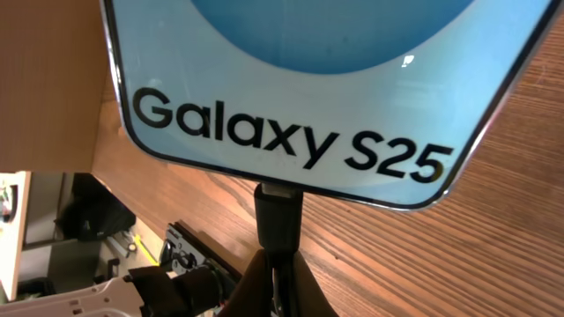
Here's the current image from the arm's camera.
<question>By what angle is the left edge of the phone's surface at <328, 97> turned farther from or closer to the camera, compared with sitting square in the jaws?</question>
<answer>8 degrees farther from the camera</answer>
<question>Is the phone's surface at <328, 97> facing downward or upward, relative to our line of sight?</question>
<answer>downward</answer>
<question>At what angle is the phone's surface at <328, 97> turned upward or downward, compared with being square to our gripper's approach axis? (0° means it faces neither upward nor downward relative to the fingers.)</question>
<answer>4 degrees downward</answer>
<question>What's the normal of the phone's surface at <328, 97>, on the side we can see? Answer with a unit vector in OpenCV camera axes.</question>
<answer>(-0.14, 0.47, -0.87)</answer>
